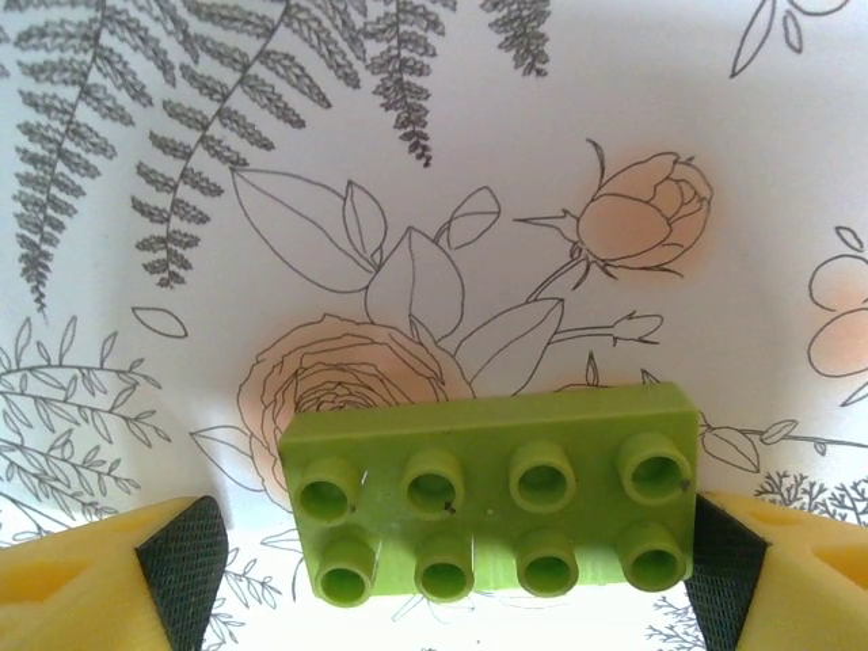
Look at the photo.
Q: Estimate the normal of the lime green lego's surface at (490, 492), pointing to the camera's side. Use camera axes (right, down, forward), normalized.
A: (-0.05, 0.32, -0.95)
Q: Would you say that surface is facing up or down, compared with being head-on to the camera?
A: down
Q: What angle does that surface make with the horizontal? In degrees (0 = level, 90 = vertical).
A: 1°
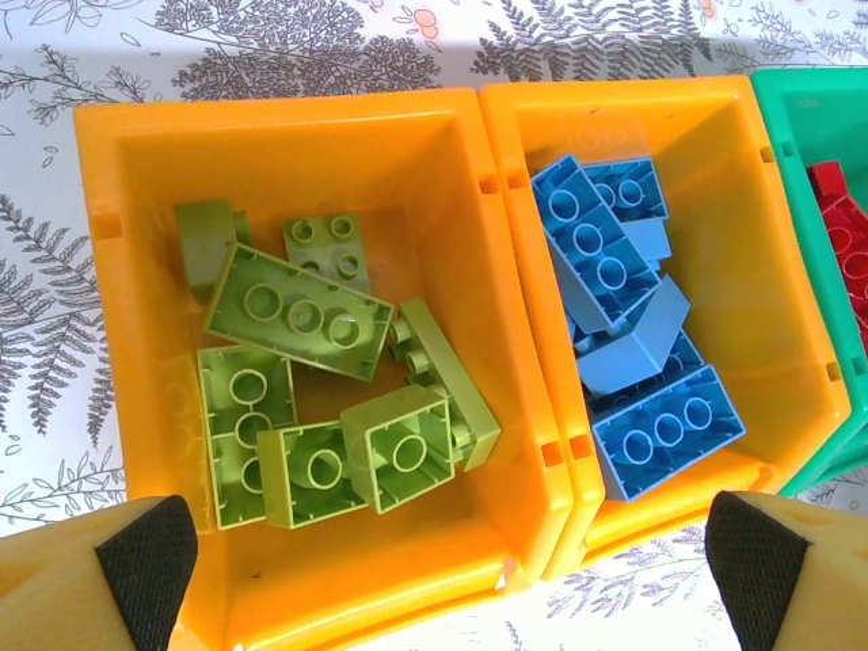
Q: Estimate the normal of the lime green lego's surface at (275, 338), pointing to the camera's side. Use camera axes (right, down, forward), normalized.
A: (0.48, 0.03, -0.88)
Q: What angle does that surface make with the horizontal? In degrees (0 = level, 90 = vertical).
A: 17°
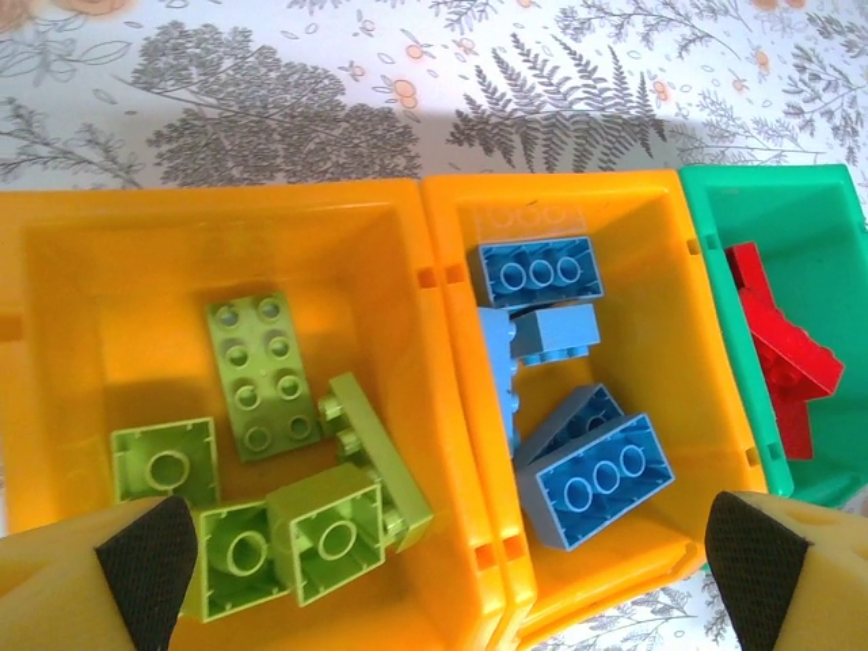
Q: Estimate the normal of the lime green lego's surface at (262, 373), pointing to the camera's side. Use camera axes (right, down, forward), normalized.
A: (0.36, -0.21, -0.91)
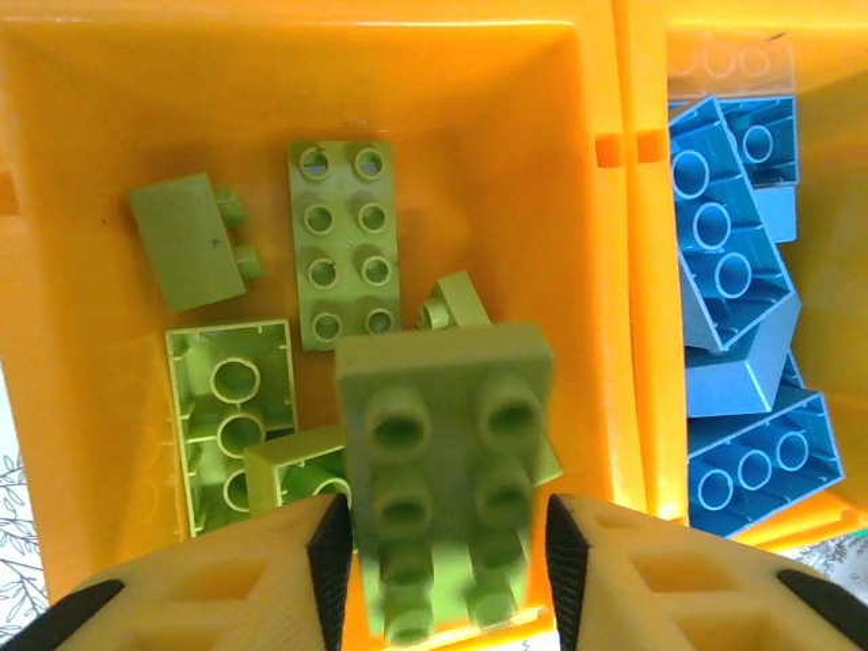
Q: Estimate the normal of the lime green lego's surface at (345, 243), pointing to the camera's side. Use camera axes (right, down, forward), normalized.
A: (0.24, 0.06, -0.97)
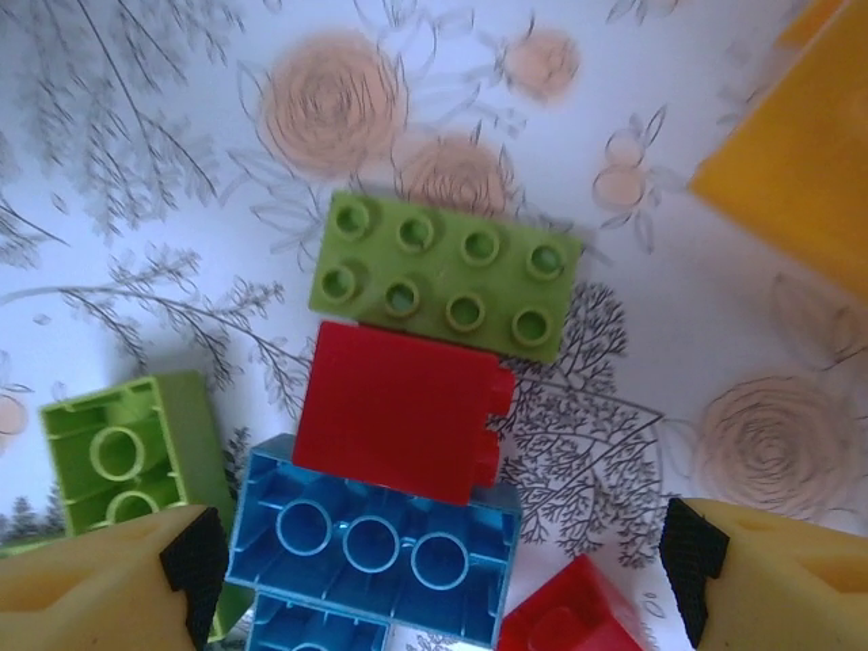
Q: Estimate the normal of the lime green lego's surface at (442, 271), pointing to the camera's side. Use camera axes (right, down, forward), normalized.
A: (-0.11, 0.01, -0.99)
